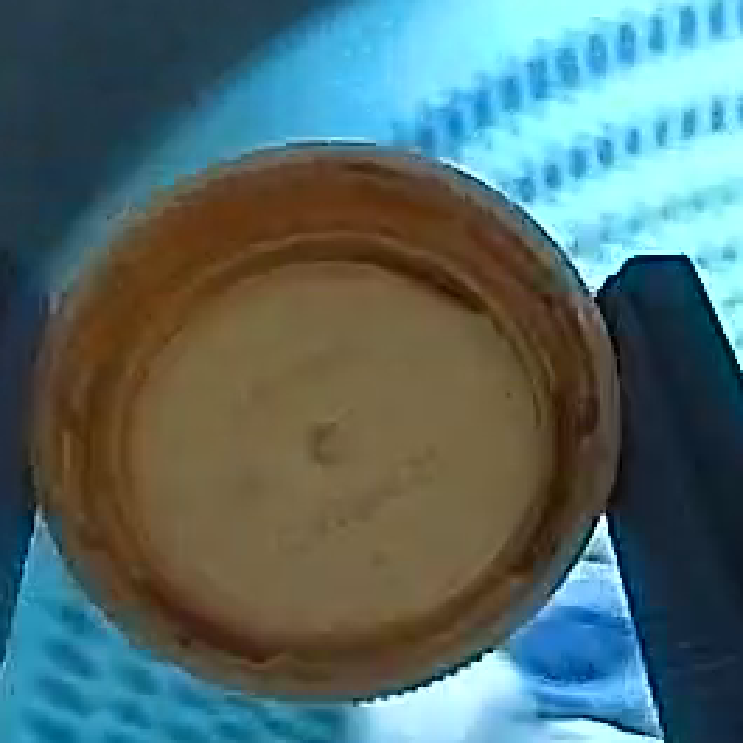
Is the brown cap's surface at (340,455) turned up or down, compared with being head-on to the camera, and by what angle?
6° up

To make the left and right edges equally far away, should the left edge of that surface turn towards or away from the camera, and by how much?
turn it 3° towards the camera

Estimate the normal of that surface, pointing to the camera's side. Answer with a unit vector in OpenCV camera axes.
x=-0.03, y=-0.16, z=-0.99

